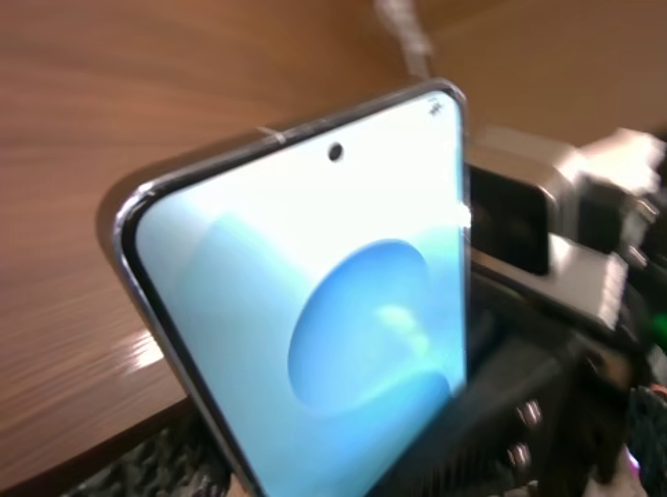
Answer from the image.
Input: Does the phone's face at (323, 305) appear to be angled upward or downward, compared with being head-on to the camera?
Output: down
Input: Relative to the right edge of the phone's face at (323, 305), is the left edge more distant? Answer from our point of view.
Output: no
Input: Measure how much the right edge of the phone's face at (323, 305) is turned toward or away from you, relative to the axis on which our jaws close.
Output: away by 51°
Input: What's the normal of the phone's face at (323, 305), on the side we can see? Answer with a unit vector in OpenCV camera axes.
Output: x=0.63, y=0.31, z=-0.72
